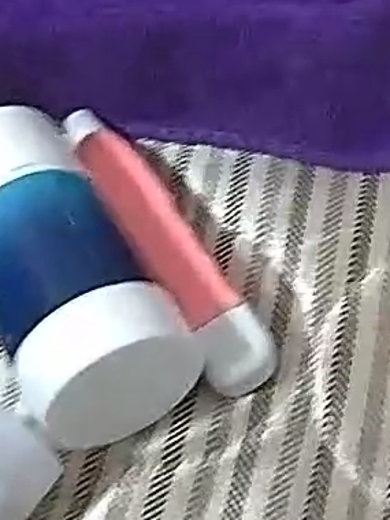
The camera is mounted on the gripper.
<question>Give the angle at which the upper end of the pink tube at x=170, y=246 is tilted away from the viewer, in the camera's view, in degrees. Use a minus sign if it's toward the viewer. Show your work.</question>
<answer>Ends: upper x=75, y=111; lower x=262, y=383
Axis, lower to upper (right, down, forward): [-0.49, -0.70, 0.51]
Result: 34</answer>
